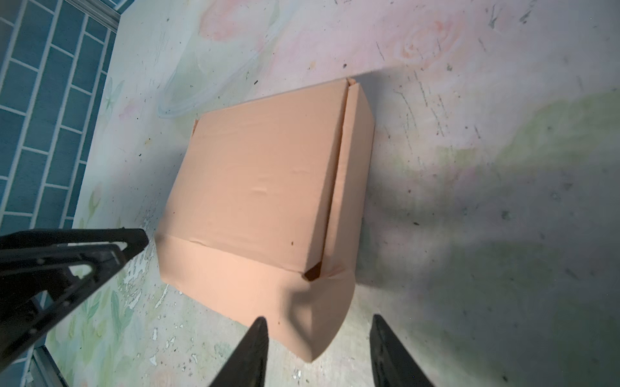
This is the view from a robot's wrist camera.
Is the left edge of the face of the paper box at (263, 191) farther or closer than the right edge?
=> Farther
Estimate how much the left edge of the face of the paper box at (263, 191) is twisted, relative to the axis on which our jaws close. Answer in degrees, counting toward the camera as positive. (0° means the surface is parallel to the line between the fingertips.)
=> -29
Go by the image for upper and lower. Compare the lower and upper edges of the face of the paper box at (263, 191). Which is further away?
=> The upper edge
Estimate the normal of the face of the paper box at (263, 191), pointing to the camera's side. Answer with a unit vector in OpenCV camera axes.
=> x=-0.50, y=-0.35, z=-0.79
